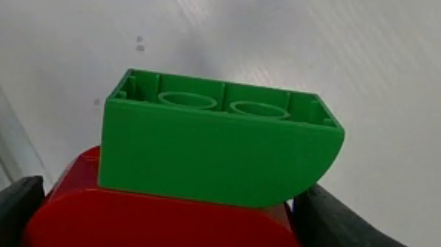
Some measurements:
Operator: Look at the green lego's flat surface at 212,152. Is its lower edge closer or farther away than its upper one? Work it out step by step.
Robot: Normal (right, down, forward): (0.02, 0.37, -0.93)
Result: farther away
